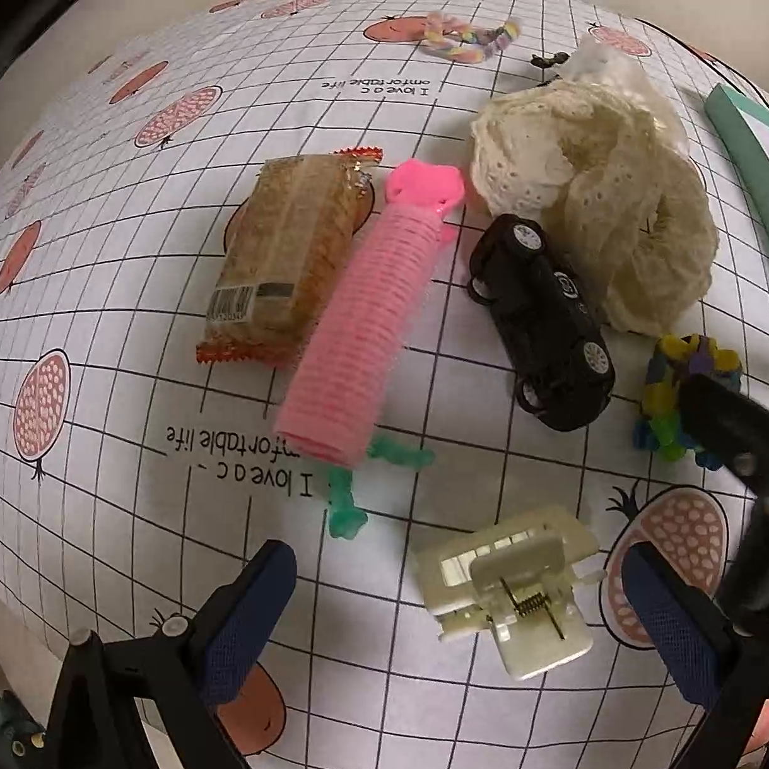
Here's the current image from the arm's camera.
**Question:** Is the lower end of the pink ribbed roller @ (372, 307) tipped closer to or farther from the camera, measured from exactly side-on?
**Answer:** closer to the camera

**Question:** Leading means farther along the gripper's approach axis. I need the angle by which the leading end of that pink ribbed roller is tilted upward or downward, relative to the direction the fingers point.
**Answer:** upward by 54 degrees

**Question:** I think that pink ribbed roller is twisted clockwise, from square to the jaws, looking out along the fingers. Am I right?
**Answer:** yes

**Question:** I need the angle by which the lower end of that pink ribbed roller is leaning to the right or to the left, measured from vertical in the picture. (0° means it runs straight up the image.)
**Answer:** to the left by 23 degrees

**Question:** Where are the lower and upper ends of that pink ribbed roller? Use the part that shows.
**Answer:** (315, 459) and (443, 162)

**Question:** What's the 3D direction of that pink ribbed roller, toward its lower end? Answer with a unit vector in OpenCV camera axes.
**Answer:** x=-0.29, y=0.87, z=-0.41

